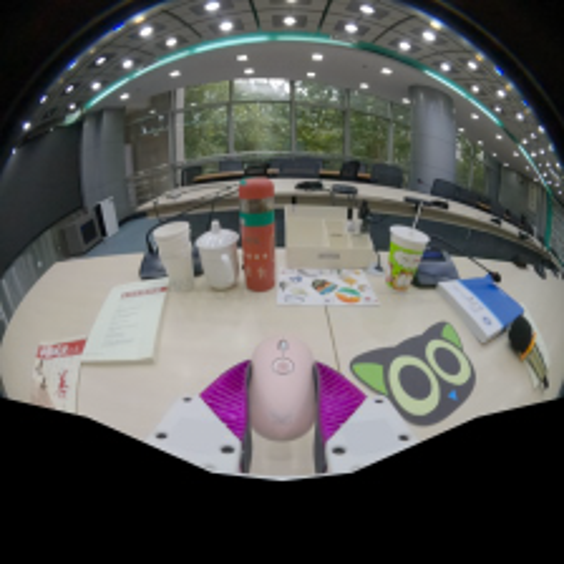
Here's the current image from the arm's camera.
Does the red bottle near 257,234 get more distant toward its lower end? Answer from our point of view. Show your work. Ends: lower 259,291; upper 256,177
Axis, upper to lower (right, down, forward): x=-0.01, y=0.87, z=0.49
Result: Yes
